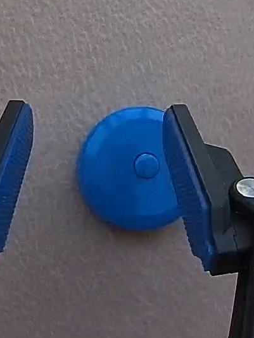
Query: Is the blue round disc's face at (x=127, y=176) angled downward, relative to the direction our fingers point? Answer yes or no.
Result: No
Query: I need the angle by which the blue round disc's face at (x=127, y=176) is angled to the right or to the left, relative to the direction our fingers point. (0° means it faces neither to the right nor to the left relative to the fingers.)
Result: Right by 7 degrees
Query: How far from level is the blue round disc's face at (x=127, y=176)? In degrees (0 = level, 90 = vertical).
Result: 8 degrees
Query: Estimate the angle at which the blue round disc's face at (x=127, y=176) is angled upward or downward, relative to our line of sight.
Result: Up by 4 degrees
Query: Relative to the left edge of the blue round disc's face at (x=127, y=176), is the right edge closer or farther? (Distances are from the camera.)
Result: Farther
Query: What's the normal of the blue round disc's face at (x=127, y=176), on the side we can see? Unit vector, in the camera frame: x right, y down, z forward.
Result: x=0.18, y=-0.09, z=-0.98
